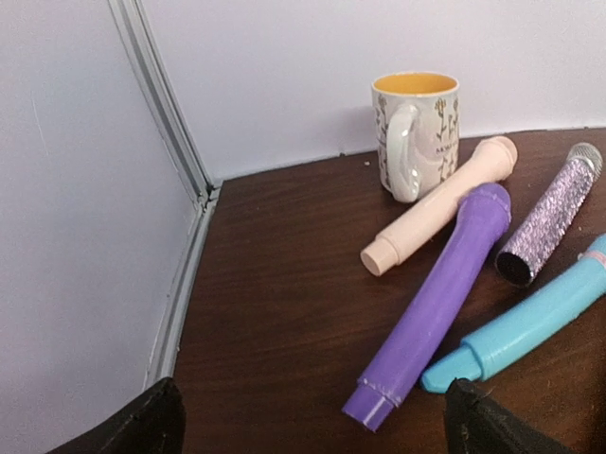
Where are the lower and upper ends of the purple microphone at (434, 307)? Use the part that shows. (356, 420) and (498, 184)
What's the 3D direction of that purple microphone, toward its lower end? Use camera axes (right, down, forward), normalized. (-0.64, 0.63, -0.43)
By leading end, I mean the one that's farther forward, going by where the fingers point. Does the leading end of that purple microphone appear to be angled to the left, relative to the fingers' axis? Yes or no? No.
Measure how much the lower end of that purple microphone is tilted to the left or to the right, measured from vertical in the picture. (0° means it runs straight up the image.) 31° left.
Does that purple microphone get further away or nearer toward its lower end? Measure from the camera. Nearer.
